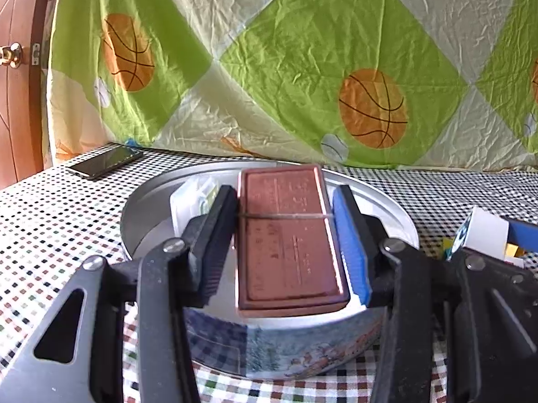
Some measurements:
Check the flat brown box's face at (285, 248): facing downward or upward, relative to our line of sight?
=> upward
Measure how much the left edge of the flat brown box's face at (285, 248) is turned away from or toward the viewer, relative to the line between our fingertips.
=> away from the viewer by 2°
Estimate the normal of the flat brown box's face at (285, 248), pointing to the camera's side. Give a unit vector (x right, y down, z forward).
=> x=-0.06, y=-0.62, z=-0.78
